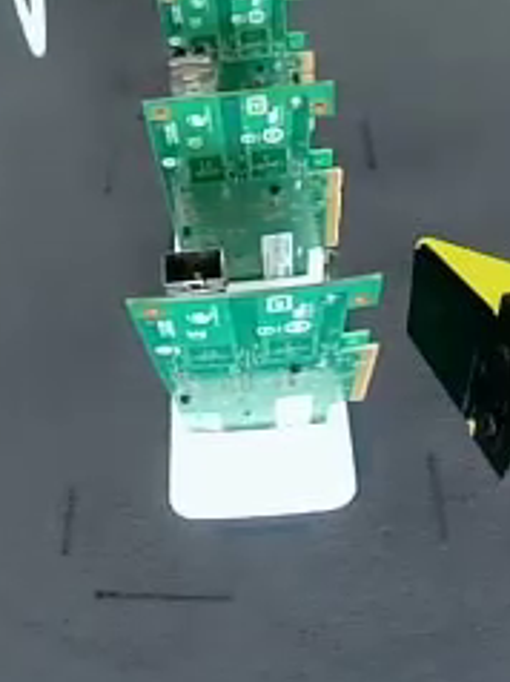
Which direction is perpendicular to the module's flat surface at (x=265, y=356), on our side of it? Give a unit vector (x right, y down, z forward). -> x=0.06, y=0.90, z=-0.44
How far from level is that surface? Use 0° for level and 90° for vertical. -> 89 deg
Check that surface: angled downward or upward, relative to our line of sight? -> down
